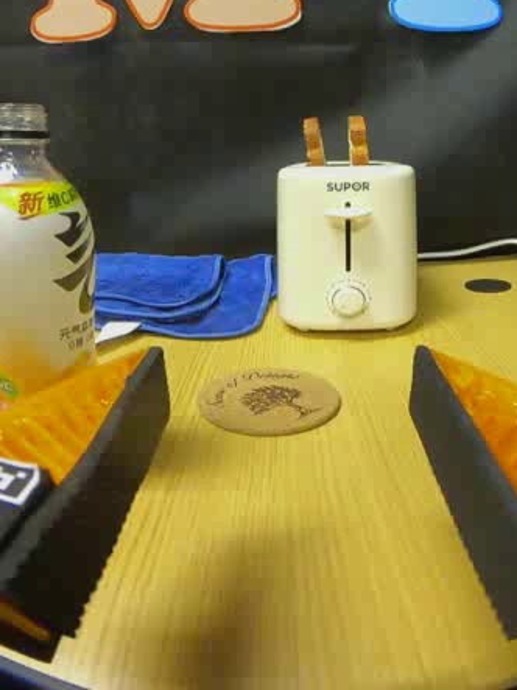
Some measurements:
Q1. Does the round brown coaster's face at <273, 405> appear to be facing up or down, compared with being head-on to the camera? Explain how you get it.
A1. Normal (right, down, forward): (-0.04, -0.89, -0.44)
Result: Up.

